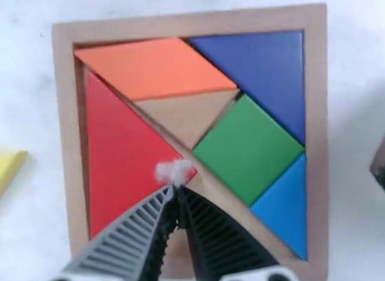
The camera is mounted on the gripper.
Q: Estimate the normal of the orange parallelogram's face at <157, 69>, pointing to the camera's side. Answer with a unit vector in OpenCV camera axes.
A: [-0.13, 0.10, -0.99]
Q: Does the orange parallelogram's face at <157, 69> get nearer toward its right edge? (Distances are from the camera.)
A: yes
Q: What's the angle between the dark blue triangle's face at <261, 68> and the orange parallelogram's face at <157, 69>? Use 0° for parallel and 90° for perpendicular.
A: 3 deg
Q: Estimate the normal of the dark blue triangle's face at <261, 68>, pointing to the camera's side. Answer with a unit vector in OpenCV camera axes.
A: [-0.10, 0.06, -0.99]
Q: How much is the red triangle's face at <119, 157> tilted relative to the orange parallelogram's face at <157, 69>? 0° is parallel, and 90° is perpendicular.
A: 2 deg
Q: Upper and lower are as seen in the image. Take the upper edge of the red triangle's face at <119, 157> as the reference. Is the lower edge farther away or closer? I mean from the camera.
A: farther away
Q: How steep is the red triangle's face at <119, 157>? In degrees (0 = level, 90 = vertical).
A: 1 deg
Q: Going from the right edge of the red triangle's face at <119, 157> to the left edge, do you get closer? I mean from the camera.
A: no
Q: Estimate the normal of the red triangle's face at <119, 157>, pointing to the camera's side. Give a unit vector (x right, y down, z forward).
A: [-0.17, 0.08, -0.98]
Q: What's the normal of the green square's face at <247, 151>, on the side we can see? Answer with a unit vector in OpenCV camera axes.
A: [-0.11, 0.08, -0.99]
